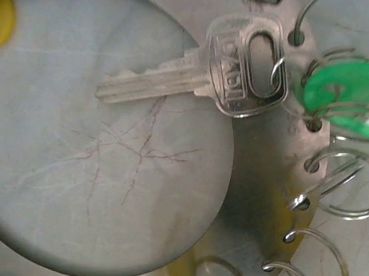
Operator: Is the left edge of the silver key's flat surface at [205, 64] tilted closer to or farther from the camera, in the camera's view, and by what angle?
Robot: 6 degrees farther
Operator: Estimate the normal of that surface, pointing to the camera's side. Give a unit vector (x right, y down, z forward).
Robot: (-0.17, 0.07, -0.98)
